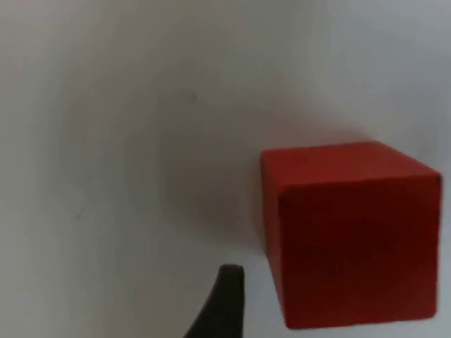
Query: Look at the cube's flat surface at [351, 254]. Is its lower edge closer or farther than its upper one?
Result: Farther
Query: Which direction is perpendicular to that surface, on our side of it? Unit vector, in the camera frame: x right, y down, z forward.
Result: [-0.01, 0.19, -0.98]
